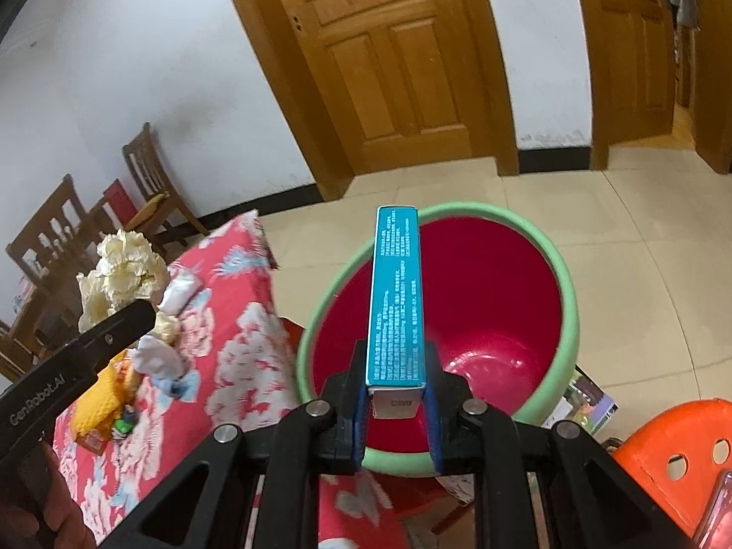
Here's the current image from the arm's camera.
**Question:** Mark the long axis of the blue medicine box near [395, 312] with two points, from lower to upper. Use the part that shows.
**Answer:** [396, 418] and [395, 205]

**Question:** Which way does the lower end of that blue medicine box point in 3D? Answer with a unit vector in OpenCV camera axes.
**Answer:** [-0.06, 0.79, -0.61]

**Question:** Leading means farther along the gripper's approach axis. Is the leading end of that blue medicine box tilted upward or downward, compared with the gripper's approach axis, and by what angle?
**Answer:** up by 37 degrees

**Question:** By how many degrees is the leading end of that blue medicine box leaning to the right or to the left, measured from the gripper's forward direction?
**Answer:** 0 degrees

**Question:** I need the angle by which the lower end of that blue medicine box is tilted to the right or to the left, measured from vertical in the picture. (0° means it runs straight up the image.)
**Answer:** 0 degrees

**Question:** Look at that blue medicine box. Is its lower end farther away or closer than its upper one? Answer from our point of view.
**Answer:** closer

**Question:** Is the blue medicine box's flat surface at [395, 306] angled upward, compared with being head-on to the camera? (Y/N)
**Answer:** Y

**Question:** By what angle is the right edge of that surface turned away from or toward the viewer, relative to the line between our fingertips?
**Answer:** away by 1 degree

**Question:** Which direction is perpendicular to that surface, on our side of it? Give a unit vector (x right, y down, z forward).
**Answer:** [-0.06, -0.62, -0.78]

